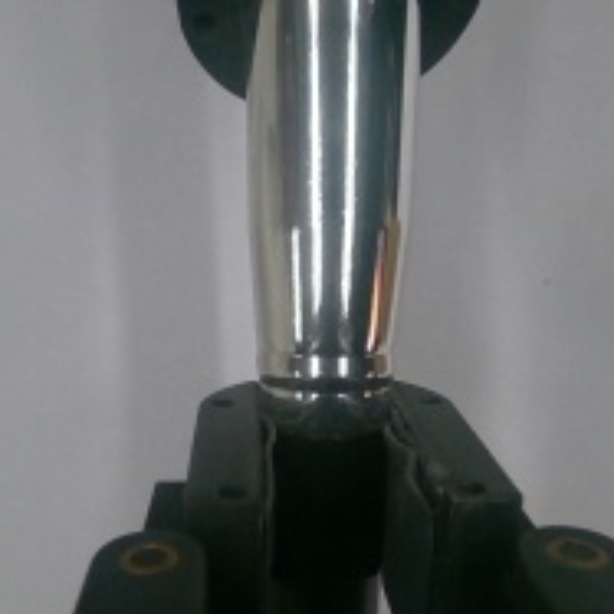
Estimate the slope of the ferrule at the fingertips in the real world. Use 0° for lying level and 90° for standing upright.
24°
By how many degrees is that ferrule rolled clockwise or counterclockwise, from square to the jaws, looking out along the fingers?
0°
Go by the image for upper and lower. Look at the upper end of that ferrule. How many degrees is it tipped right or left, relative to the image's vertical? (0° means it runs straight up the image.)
2° right
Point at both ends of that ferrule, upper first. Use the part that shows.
333,1 and 320,387
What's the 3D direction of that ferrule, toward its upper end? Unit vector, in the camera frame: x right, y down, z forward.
[0.02, -0.97, -0.23]
